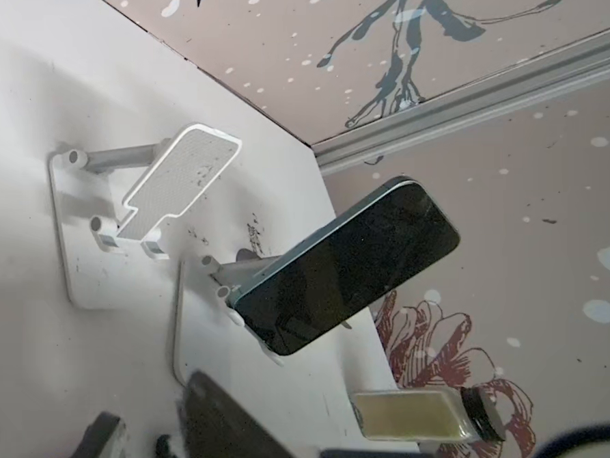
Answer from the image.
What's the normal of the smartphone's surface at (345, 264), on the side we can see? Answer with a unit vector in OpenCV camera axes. (0.45, 0.50, -0.74)
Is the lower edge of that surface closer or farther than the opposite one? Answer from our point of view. farther
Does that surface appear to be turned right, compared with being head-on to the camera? yes
